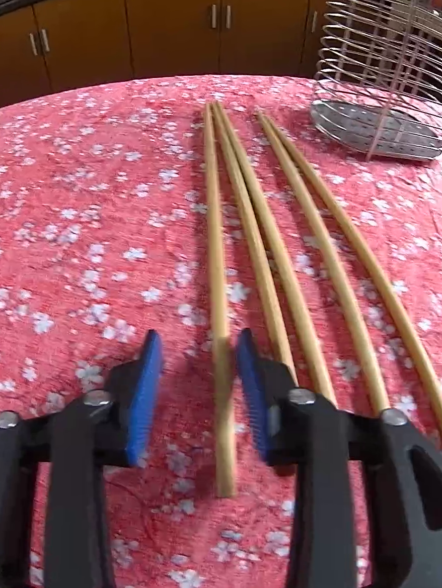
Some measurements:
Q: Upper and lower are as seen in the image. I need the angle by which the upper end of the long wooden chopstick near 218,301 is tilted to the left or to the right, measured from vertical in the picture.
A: 3° to the left.
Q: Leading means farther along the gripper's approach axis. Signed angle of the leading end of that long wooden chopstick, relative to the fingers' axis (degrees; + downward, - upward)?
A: -40
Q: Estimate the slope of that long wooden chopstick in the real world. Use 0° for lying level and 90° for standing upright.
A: 0°.
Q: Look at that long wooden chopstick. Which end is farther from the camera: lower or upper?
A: The upper end.
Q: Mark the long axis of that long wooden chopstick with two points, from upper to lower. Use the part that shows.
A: 207,104 and 225,496
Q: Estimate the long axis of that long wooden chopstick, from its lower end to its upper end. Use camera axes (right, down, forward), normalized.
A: x=-0.05, y=-0.87, z=0.48
